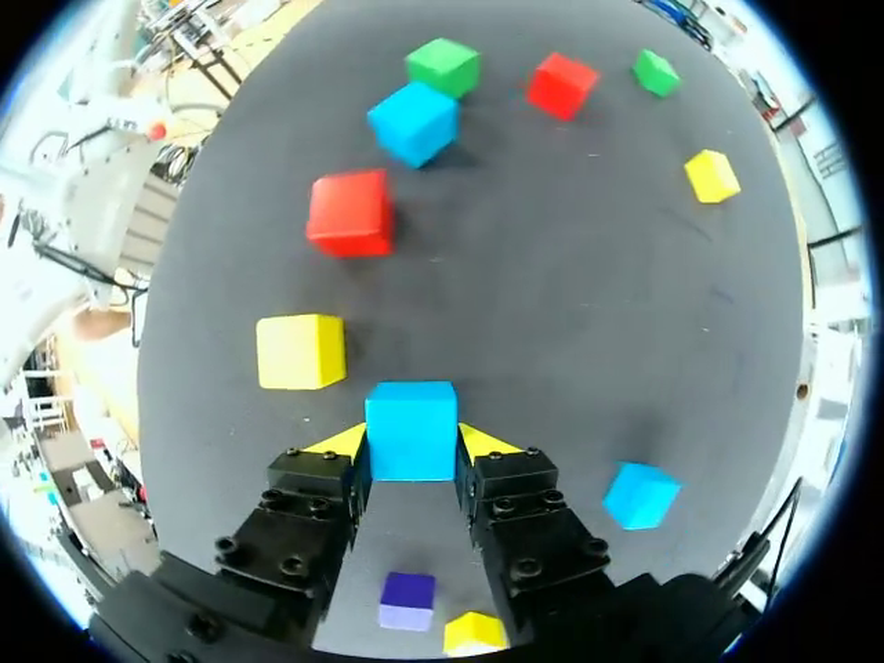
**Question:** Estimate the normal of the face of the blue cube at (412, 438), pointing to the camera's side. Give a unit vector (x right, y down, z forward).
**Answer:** (0.07, 0.06, -1.00)

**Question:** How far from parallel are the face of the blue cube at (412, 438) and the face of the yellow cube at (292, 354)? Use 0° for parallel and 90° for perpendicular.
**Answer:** 6 degrees

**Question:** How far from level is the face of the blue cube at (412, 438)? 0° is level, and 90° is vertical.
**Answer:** 7 degrees

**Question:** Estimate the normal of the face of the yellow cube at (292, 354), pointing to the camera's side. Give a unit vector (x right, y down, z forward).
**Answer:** (-0.01, 0.00, -1.00)

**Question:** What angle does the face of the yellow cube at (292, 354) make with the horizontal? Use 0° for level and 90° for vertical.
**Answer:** 1 degree

